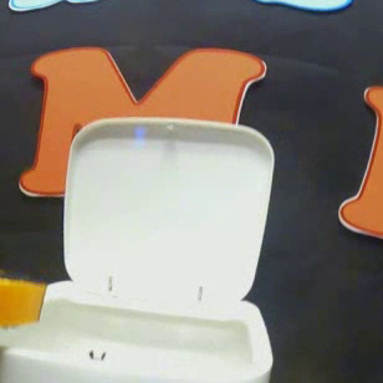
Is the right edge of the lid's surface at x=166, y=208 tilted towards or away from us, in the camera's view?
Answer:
Towards.
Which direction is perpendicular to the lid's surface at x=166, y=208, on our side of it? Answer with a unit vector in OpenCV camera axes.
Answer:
(-0.16, 0.03, -0.99)
